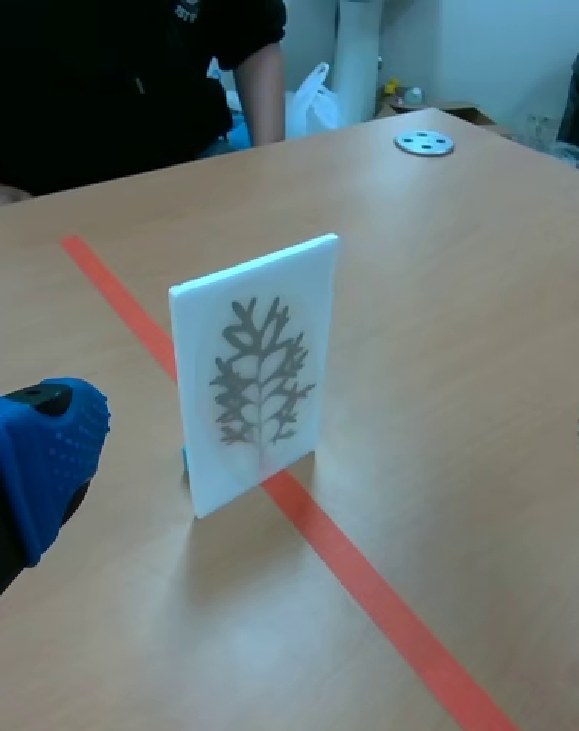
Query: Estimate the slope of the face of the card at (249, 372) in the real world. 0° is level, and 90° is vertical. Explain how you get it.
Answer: Normal (right, down, forward): x=0.60, y=0.52, z=-0.61
Up: x=0.04, y=-0.75, z=-0.66
Result: 88°
